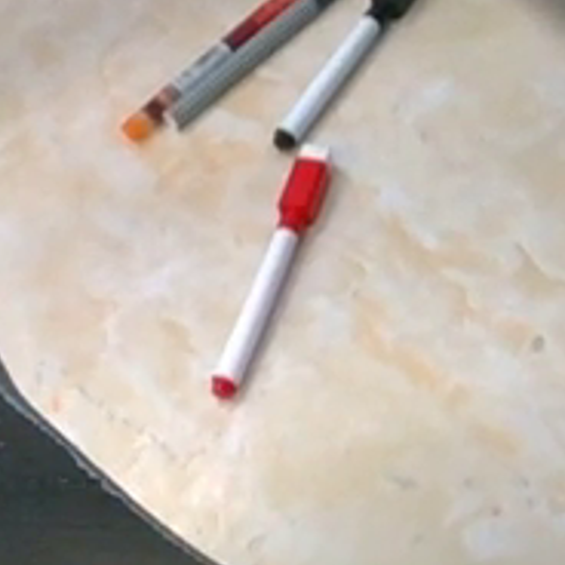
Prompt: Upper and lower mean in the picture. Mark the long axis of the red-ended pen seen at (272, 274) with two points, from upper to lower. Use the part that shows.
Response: (321, 149) and (222, 400)

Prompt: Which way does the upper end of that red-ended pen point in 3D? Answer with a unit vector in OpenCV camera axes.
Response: (0.33, -0.84, 0.43)

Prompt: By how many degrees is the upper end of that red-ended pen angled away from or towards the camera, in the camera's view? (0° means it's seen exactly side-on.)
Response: 26° away

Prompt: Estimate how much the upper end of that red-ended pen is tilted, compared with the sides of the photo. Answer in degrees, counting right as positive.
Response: 22

